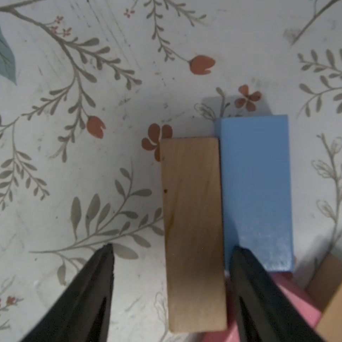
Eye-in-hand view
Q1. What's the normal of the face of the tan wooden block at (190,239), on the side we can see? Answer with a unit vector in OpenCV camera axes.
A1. x=0.02, y=0.18, z=-0.98

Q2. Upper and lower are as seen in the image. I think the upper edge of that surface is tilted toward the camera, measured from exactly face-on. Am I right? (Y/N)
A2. Y

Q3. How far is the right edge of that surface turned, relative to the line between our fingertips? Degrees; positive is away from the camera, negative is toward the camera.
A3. 2

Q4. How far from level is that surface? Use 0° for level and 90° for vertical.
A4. 2°

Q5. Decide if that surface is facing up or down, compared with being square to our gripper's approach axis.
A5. up

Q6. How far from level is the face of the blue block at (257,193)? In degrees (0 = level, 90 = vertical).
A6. 2°

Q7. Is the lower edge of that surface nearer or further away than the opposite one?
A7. further away

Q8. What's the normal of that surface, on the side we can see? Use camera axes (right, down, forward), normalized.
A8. x=-0.04, y=0.20, z=-0.98

